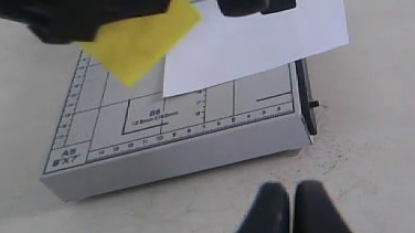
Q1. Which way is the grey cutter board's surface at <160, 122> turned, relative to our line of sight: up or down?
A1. Up.

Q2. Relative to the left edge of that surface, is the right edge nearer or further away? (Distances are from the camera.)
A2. Nearer.

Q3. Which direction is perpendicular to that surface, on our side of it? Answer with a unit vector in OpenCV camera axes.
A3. (-0.37, -0.63, -0.68)

